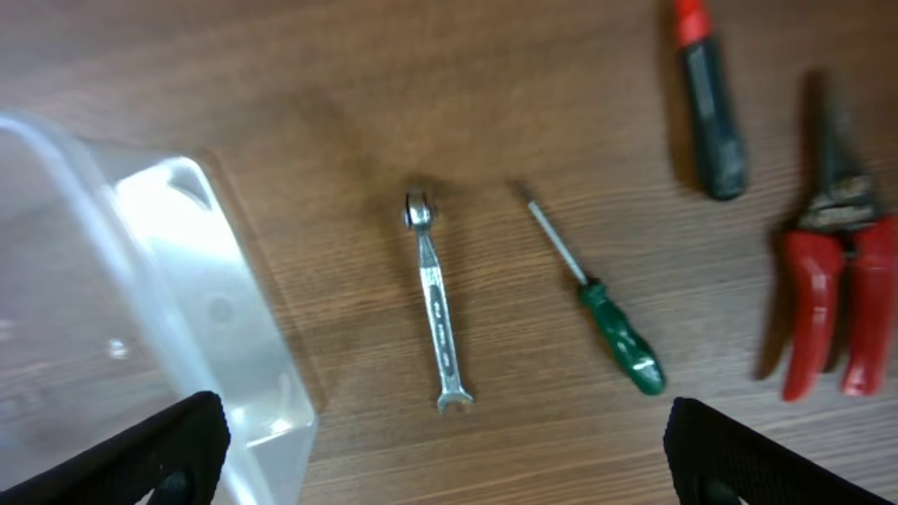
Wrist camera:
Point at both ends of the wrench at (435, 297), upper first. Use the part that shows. (415, 189) and (455, 410)
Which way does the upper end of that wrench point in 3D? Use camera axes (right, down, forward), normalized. [-0.14, -0.88, -0.45]
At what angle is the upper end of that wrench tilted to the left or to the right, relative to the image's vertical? Left by 10°.
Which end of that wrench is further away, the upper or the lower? Lower.
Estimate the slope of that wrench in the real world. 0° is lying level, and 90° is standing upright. 14°.
